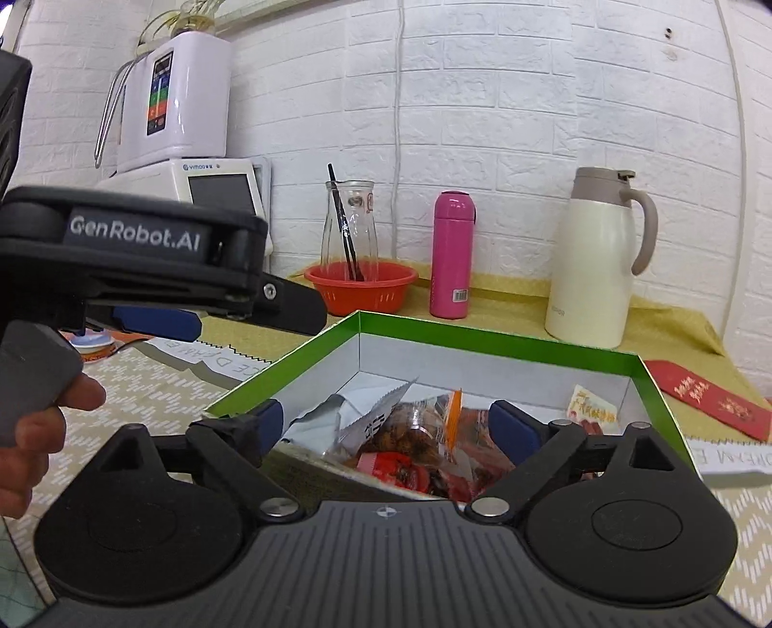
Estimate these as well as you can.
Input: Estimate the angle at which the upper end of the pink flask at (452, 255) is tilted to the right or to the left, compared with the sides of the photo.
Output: 3 degrees right.
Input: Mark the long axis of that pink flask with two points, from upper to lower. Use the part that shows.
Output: (454, 191) and (448, 319)
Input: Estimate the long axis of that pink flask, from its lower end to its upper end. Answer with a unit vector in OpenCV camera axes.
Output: [0.02, -0.96, -0.27]
